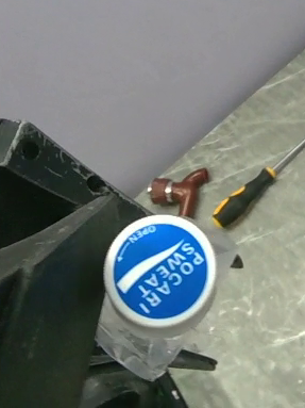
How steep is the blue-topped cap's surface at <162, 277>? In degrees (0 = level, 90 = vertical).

22 deg

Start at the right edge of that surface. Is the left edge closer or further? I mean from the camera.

further

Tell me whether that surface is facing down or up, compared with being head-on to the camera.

up

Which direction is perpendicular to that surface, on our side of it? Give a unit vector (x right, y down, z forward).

x=-0.17, y=-0.35, z=-0.92

